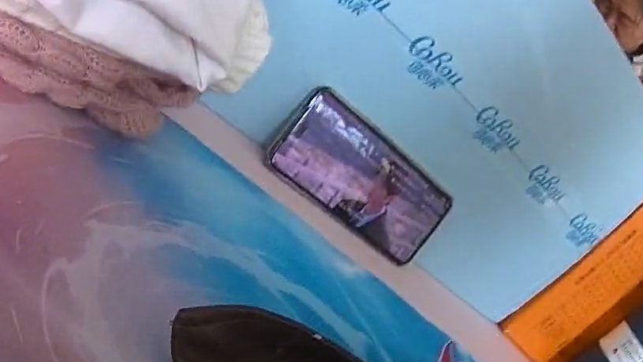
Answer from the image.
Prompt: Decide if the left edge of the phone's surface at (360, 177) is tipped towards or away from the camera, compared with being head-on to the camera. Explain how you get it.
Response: Normal (right, down, forward): [0.36, 0.27, -0.89]
Result: towards the camera

